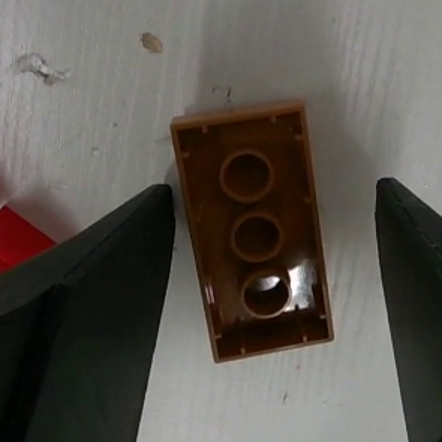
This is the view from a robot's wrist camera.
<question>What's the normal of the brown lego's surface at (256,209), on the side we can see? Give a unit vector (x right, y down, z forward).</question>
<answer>[0.02, 0.37, -0.93]</answer>
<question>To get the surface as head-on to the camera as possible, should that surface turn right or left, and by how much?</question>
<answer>turn it left by 5°</answer>
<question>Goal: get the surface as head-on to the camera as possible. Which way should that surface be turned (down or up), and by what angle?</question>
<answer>turn it up by 20°</answer>
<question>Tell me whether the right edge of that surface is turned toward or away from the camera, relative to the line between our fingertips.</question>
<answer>away</answer>
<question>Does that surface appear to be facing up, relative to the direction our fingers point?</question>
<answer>yep</answer>
